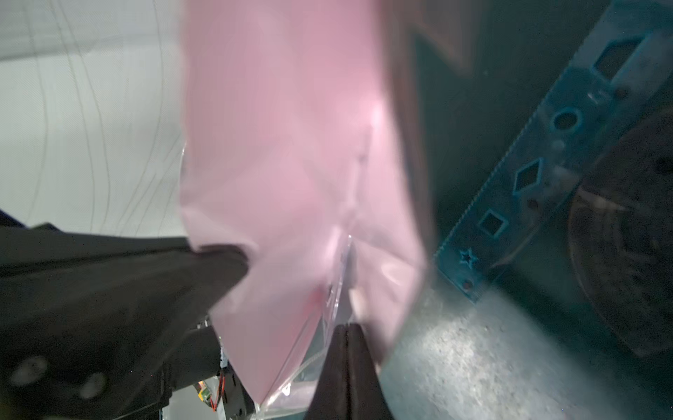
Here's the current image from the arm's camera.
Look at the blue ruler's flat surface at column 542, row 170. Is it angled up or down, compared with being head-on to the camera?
Up
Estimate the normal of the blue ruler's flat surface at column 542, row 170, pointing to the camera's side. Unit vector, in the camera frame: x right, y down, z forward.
[-0.72, -0.08, -0.69]
